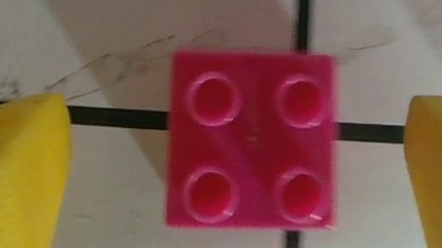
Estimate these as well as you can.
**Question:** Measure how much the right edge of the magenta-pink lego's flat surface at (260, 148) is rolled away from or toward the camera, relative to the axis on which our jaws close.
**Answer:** 2° away

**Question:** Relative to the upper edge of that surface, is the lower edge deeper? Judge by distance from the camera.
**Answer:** yes

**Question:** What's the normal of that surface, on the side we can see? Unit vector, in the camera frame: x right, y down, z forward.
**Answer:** (0.01, 0.17, -0.98)

